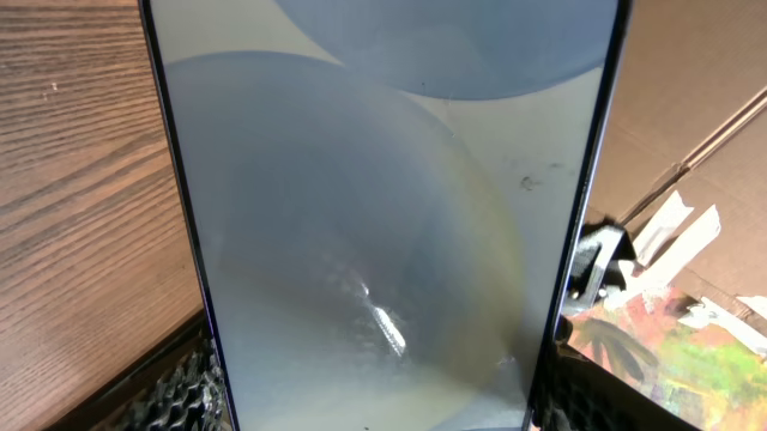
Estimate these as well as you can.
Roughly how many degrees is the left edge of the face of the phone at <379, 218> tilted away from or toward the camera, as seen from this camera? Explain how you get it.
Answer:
Normal (right, down, forward): x=-0.02, y=0.40, z=-0.91
Result: 2 deg away.
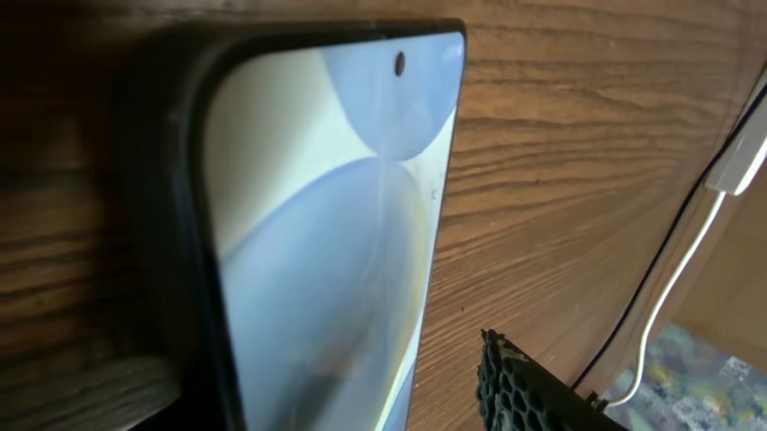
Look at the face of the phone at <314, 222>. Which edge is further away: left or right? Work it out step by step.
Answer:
Normal (right, down, forward): x=0.73, y=0.33, z=-0.59
Result: Right.
